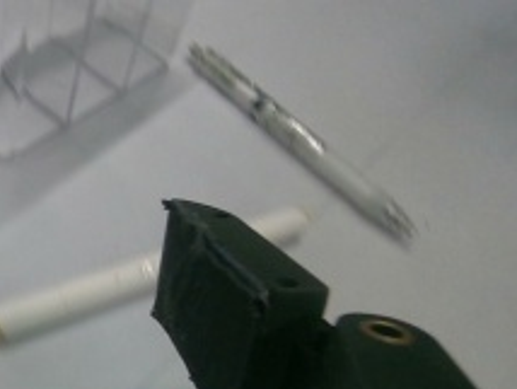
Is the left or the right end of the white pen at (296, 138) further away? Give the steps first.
Ends: right (412, 236); left (190, 49)
Axis, left to right (right, down, forward): [0.67, 0.69, -0.27]
Result: left
